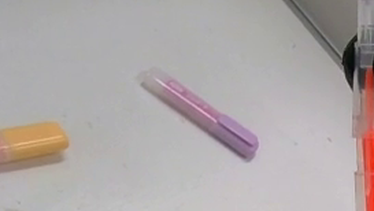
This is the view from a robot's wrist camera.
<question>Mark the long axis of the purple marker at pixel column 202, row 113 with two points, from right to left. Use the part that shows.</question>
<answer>column 256, row 151 and column 143, row 71</answer>
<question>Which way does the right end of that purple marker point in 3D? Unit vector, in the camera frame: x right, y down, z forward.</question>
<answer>[0.81, 0.56, -0.20]</answer>
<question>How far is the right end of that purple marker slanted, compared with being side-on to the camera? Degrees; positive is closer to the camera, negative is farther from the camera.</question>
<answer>10</answer>
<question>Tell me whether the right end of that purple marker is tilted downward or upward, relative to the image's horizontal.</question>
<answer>Down.</answer>
